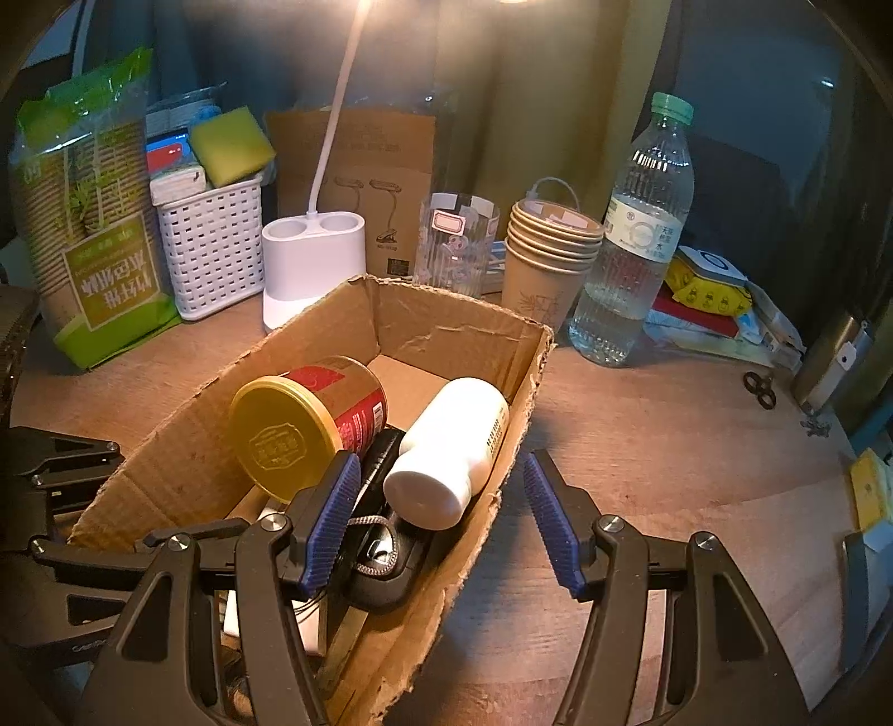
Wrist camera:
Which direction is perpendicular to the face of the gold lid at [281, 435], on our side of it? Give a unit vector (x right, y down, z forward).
[-0.10, 0.19, -0.98]
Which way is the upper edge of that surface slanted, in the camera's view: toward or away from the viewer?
toward
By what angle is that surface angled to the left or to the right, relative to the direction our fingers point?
left by 7°
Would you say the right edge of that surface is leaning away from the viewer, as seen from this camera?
nope
